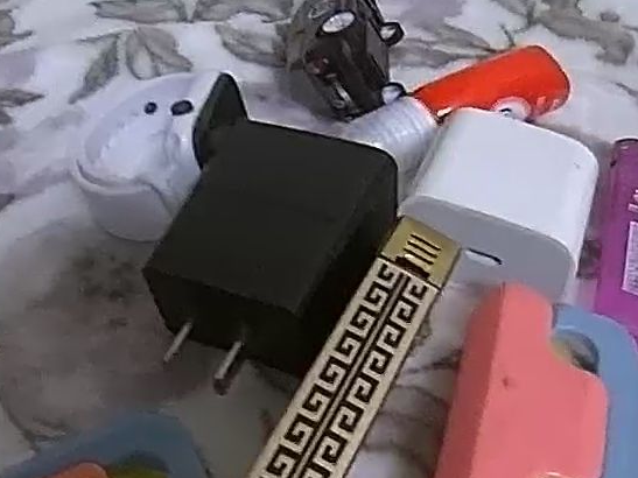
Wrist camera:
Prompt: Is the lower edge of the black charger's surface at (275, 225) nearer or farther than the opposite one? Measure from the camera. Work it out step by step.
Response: Normal (right, down, forward): [-0.08, -0.62, -0.78]
Result: nearer

